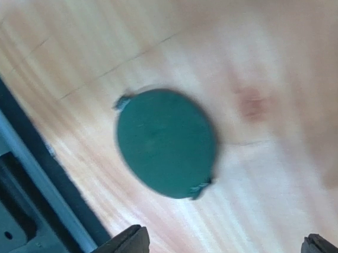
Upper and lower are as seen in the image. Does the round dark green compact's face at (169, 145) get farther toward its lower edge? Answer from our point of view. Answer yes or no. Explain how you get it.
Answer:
Normal (right, down, forward): (-0.43, 0.31, -0.85)
Result: yes
